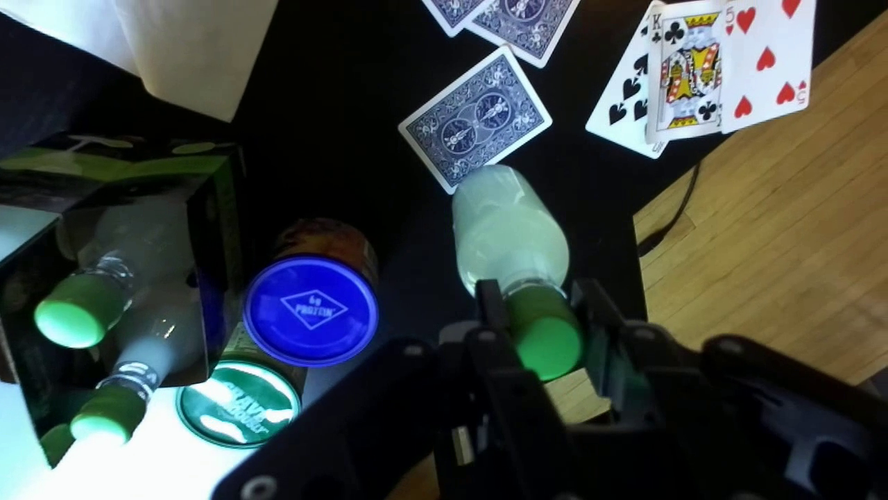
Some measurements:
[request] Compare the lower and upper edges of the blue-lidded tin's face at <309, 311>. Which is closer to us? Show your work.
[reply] Normal (right, down, forward): x=0.10, y=0.46, z=-0.88
Result: upper
